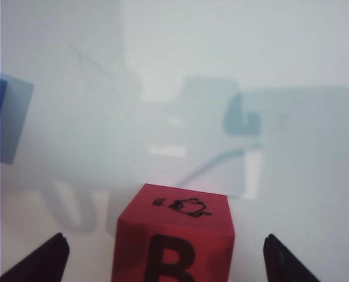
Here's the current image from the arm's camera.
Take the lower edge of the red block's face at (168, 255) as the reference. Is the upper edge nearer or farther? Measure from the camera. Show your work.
Normal (right, down, forward): [-0.12, 0.12, -0.99]
Result: nearer
